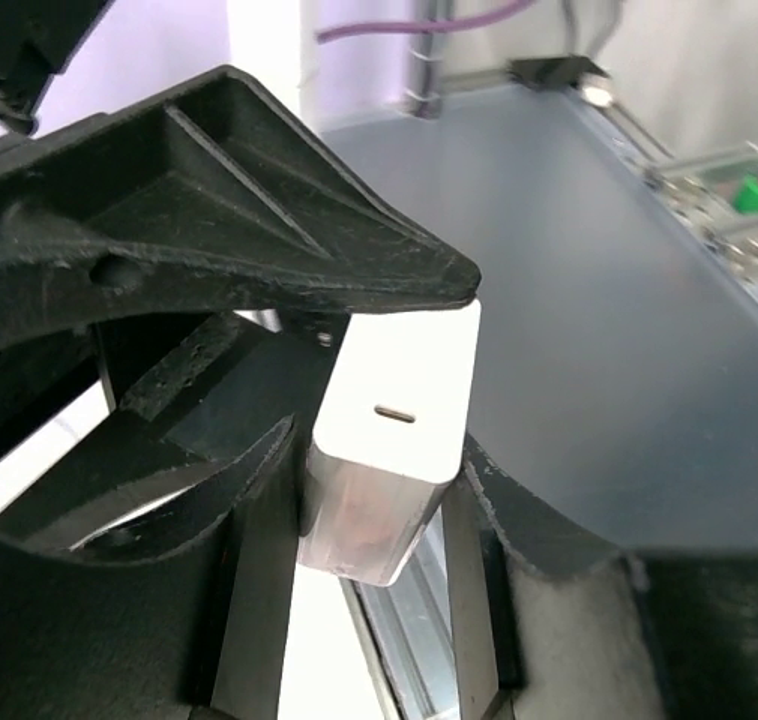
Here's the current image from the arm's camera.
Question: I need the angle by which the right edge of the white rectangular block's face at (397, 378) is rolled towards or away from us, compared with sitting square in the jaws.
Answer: 9 degrees away from us

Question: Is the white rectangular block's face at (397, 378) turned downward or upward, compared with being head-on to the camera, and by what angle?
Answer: 38 degrees upward

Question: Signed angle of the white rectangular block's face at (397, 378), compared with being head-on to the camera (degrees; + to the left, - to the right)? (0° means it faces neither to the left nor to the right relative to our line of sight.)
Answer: -11

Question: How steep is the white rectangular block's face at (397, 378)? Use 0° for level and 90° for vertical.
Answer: 7 degrees

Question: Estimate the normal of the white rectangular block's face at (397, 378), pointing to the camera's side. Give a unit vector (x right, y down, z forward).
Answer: x=0.13, y=-0.63, z=-0.77

